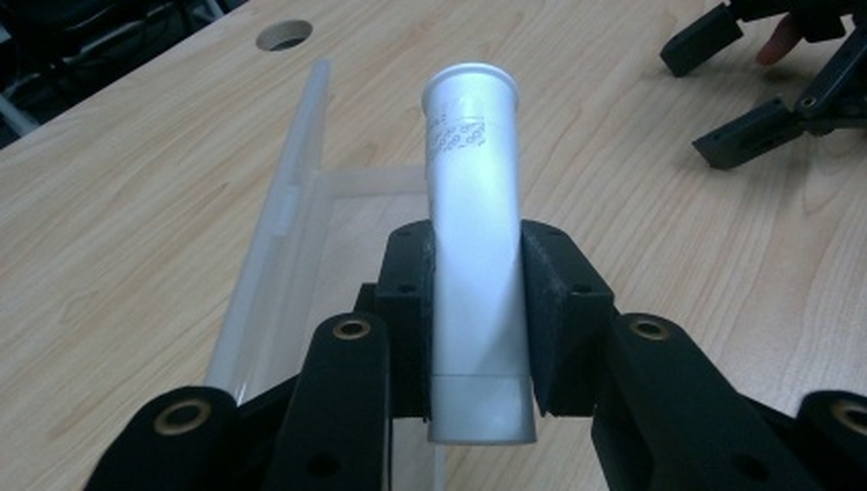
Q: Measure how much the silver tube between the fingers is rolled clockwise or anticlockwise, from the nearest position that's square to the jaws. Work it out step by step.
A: Ends: upper column 465, row 64; lower column 487, row 443
Axis, lower to upper (right, down, forward): (-0.02, -0.94, 0.35)
Fingers: (0.00, -0.30, 0.95)
Result: 1 degree anticlockwise
